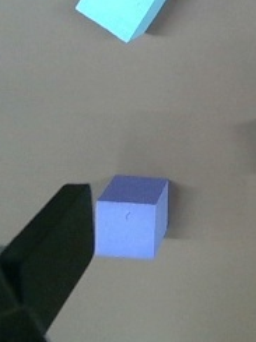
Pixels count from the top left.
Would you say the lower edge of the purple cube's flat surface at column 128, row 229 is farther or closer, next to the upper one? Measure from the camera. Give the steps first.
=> Normal (right, down, forward): x=-0.26, y=0.39, z=-0.88
Result: Farther.
